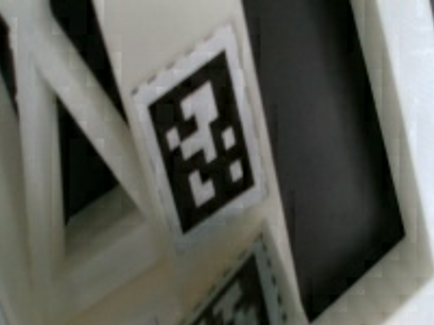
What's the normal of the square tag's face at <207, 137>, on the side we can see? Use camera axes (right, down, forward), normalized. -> [0.04, 0.27, -0.96]
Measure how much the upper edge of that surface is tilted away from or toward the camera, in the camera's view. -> toward the camera by 13°
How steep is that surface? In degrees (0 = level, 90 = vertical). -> 2°
